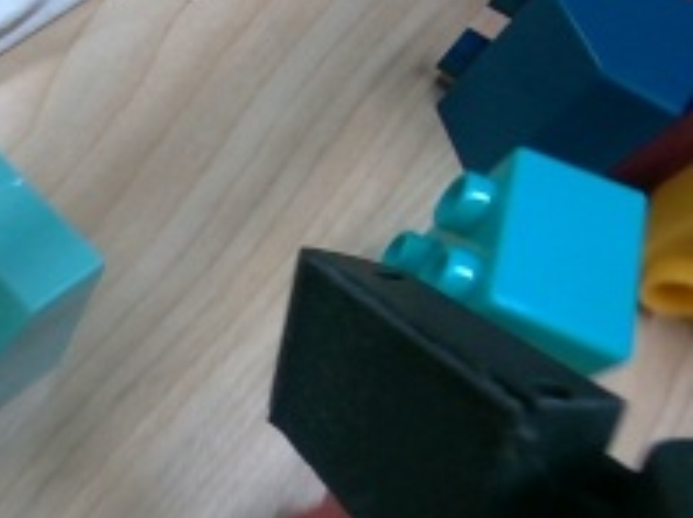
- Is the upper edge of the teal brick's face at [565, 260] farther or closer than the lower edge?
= farther
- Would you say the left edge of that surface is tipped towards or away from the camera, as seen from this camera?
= towards
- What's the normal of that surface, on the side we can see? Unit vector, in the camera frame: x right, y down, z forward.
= [0.44, -0.51, -0.74]
